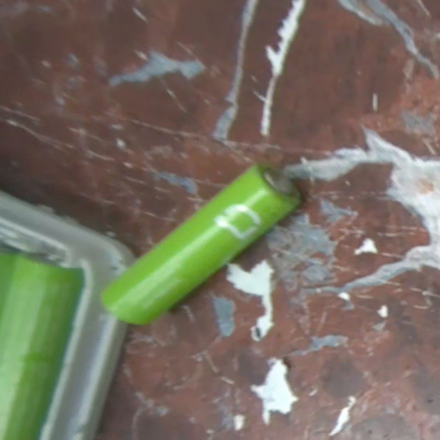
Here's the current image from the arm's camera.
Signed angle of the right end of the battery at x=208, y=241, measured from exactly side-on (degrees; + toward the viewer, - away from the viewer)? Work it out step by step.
Ends: right x=286, y=177; left x=116, y=317
Axis, left to right (right, down, forward): x=0.59, y=-0.60, z=-0.54
Result: 36

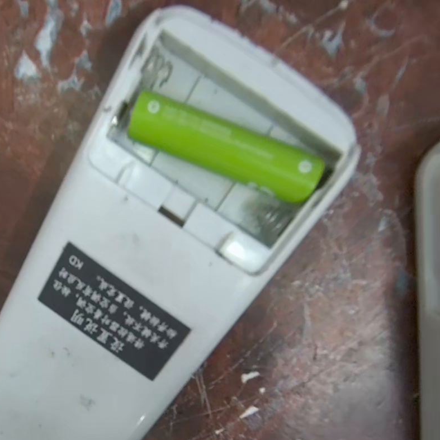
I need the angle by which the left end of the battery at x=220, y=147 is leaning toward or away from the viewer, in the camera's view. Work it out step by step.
Ends: left x=130, y=111; right x=317, y=186
Axis, right to left (right, down, forward): x=-0.91, y=-0.41, z=-0.09
Result: 2 degrees toward

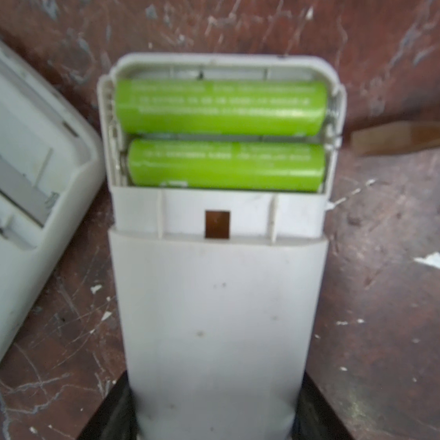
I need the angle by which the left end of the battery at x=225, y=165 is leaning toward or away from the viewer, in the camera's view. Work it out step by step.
Ends: left x=127, y=163; right x=325, y=167
Axis, right to left (right, down, forward): x=-0.99, y=-0.04, z=0.12
Result: 7 degrees away

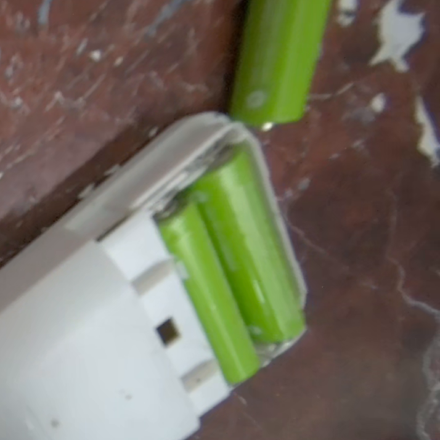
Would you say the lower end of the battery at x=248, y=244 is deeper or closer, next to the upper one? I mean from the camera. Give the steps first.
Ends: lower x=286, y=341; upper x=213, y=152
Axis, upper to lower (right, down, forward): x=0.29, y=0.76, z=0.58
Result: deeper

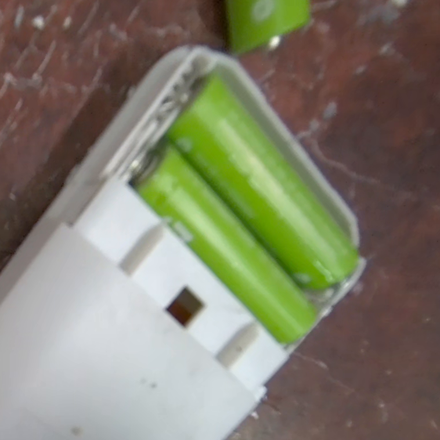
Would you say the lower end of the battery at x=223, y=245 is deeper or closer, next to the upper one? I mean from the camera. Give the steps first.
Ends: lower x=303, y=336; upper x=151, y=162
Axis, upper to lower (right, down, forward): x=0.56, y=0.68, z=0.48
Result: deeper

